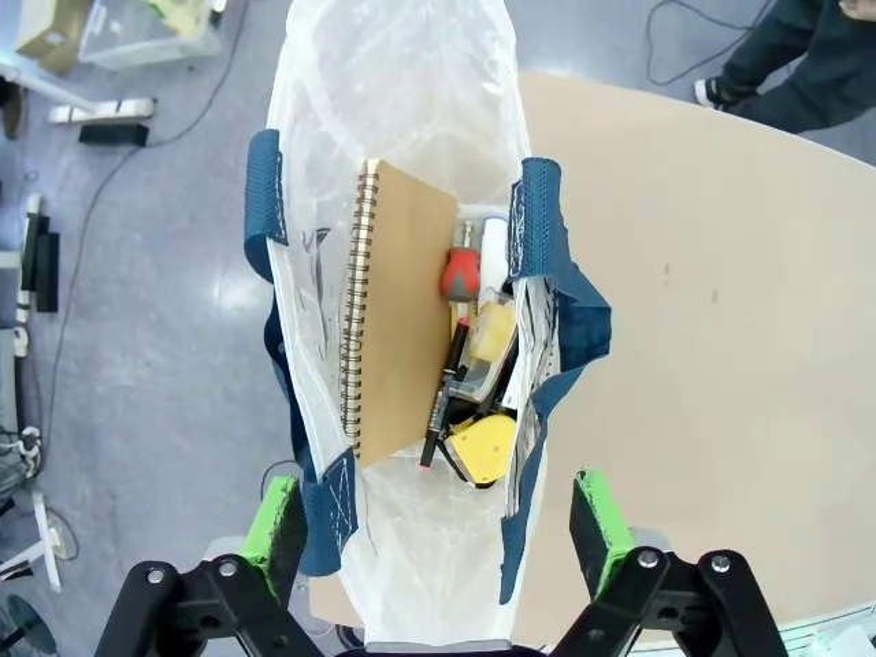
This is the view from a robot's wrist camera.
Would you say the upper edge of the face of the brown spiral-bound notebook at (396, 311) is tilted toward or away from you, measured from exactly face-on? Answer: Toward
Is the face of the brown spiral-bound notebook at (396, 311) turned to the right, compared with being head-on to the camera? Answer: Yep
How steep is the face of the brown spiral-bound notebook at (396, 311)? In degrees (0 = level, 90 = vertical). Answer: 71°
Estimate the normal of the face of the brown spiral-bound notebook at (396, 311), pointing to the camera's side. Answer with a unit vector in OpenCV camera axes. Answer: (0.91, 0.13, -0.40)
